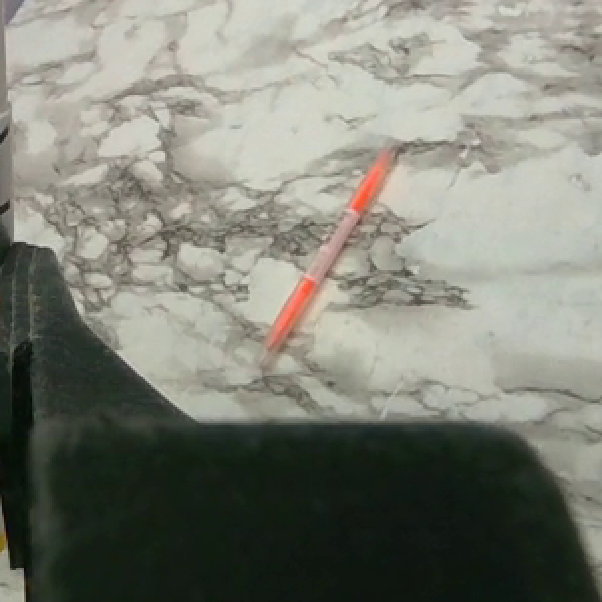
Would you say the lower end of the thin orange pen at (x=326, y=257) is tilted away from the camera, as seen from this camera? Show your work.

Ends: lower (x=261, y=363); upper (x=393, y=148)
Axis, upper to lower (right, down, forward): [-0.50, 0.81, -0.30]
Result: Nope.

